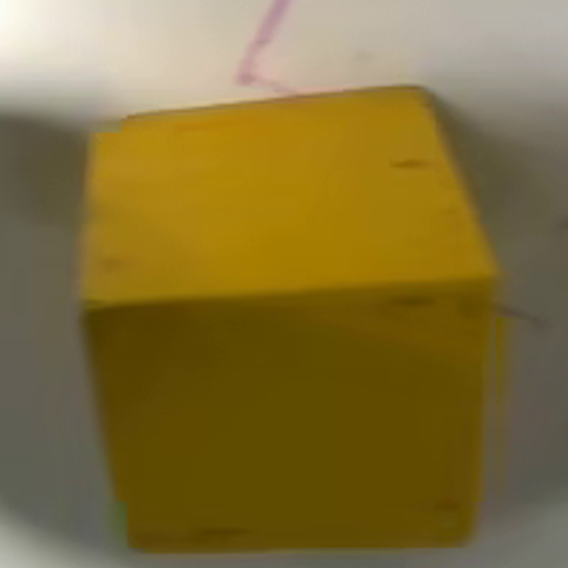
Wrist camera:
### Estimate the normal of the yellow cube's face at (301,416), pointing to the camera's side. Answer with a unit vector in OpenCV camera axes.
x=0.19, y=0.43, z=-0.88

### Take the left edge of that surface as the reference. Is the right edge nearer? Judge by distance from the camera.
Nope

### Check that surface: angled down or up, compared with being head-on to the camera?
Down

